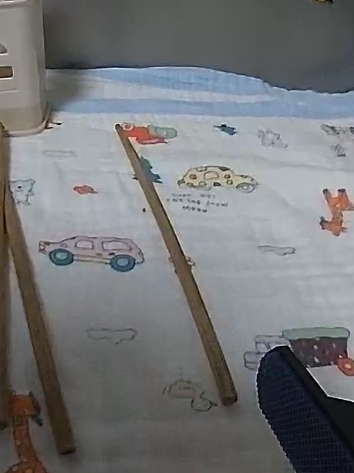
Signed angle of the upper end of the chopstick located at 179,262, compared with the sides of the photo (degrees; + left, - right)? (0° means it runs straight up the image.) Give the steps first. Ends: upper 118,124; lower 234,403
Result: 22
